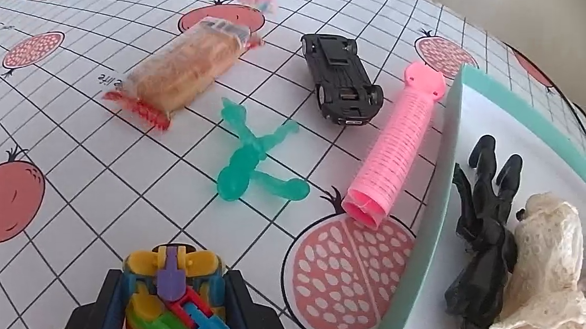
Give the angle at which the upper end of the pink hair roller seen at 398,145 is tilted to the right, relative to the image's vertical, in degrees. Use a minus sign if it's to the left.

26

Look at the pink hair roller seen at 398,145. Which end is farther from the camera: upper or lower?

Upper.

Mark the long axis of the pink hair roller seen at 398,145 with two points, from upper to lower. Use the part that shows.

430,67 and 357,220

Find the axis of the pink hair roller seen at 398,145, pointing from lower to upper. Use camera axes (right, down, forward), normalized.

[0.55, -0.67, 0.50]

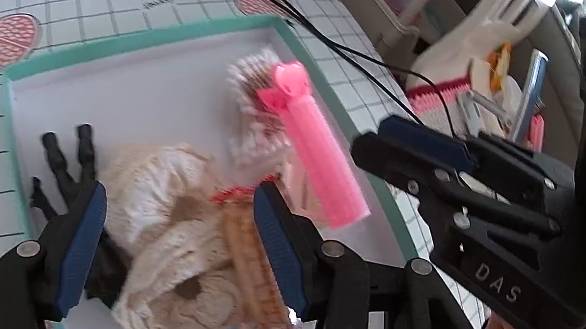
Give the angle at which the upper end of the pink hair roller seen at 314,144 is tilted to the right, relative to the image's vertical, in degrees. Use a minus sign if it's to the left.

-26

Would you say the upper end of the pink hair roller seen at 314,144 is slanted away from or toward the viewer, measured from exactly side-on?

Away.

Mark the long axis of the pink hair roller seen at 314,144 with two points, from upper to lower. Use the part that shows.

272,66 and 351,224

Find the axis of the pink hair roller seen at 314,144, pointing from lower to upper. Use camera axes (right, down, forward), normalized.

[-0.43, -0.89, 0.14]

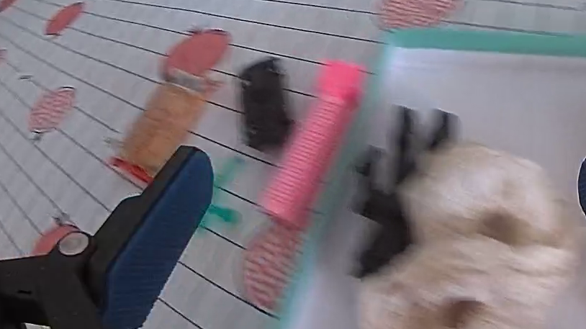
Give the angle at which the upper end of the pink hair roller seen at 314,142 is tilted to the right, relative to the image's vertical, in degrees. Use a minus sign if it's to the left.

26

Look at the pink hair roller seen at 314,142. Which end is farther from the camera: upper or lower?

Upper.

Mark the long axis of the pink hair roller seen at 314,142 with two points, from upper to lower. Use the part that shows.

353,63 and 277,220

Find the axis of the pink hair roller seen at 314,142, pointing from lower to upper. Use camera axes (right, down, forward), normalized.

[0.43, -0.86, 0.27]

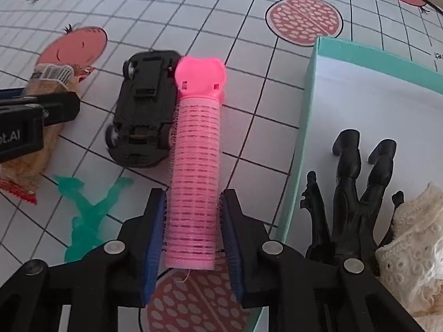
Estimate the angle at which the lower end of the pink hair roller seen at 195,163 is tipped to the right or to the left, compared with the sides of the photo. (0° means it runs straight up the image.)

4 degrees left.

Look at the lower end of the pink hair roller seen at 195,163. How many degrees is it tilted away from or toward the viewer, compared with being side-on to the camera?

17 degrees toward.

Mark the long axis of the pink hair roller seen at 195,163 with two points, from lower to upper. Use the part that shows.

187,268 and 202,57

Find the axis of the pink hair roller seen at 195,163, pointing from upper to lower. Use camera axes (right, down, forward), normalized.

[-0.04, 0.97, -0.25]

